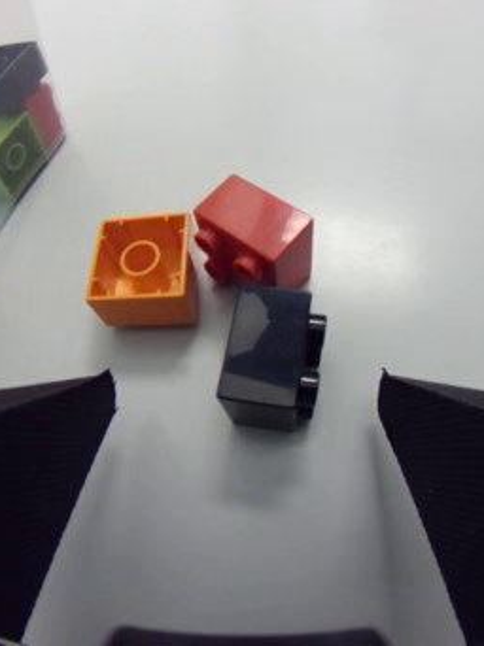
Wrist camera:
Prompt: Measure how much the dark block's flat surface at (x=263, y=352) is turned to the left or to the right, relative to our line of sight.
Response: 3° to the left

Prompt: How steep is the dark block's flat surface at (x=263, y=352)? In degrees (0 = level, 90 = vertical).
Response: 1°

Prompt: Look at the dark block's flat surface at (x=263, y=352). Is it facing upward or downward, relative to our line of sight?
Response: upward

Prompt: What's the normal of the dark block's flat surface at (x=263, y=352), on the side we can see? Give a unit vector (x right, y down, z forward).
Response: [-0.09, -0.41, -0.91]

